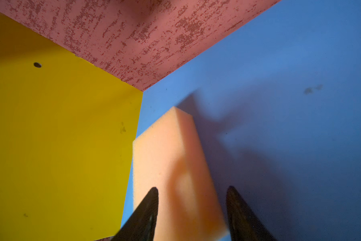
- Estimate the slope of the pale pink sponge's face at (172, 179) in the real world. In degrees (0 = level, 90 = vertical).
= 1 deg
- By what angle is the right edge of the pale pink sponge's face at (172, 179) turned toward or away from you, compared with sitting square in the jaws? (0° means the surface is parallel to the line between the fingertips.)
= 38 deg toward
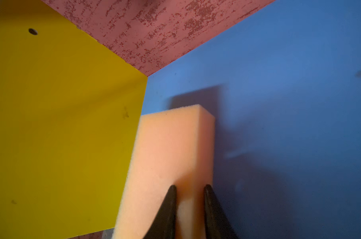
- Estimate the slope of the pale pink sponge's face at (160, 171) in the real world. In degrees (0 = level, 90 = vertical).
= 7 deg
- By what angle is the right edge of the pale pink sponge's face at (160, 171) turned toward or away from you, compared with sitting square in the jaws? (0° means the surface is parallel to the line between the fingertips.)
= 31 deg toward
